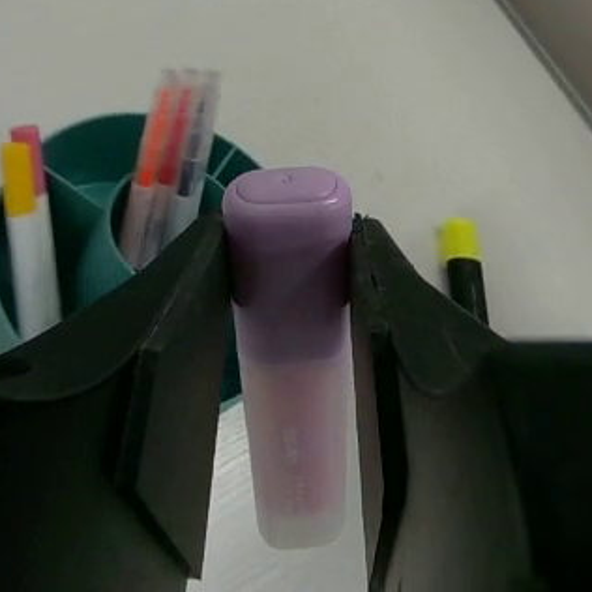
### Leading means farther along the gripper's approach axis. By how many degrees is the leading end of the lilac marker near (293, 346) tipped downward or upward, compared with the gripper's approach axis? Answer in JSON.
{"direction": "up", "degrees": 71}

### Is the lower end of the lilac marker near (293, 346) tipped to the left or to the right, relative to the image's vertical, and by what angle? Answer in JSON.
{"direction": "right", "degrees": 2}

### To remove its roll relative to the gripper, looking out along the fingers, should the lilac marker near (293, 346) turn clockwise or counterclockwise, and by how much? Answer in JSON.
{"turn": "none", "degrees": 0}

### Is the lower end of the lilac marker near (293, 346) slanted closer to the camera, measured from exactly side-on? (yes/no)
no

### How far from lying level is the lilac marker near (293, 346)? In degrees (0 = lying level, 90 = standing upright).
55°

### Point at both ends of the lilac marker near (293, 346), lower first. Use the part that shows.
(301, 547) and (286, 168)

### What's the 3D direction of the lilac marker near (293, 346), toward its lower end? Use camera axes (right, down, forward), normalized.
x=0.03, y=0.73, z=0.68

